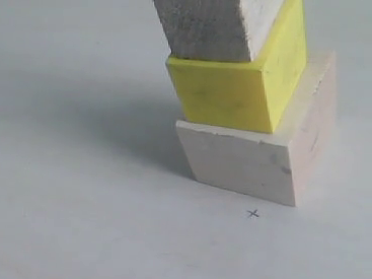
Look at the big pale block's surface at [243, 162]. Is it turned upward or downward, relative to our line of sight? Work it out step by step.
Normal (right, down, forward): [-0.42, 0.78, -0.46]
Result: Downward
